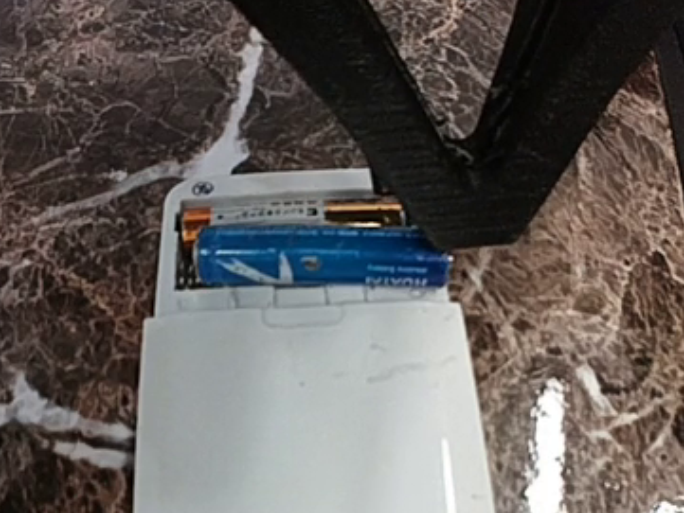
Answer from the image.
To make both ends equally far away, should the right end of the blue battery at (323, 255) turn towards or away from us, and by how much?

turn it away from us by 2°

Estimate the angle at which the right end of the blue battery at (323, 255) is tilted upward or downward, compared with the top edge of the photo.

down by 1°

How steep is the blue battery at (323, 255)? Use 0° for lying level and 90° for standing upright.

0°

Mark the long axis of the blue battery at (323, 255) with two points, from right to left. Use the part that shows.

(450, 259) and (196, 256)

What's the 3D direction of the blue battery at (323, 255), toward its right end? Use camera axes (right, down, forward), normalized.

x=1.00, y=0.02, z=0.00

